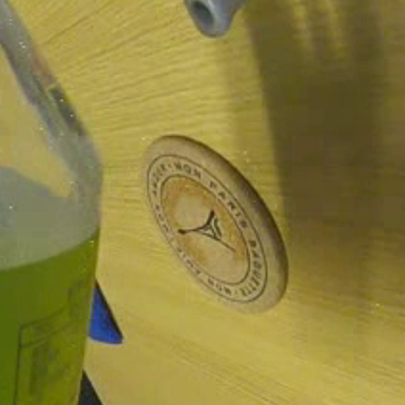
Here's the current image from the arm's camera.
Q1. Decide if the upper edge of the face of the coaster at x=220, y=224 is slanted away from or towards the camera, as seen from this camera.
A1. Towards the camera.

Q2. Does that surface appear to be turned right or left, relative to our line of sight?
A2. Left.

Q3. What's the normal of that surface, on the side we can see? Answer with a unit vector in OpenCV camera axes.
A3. [-0.74, 0.52, -0.43]

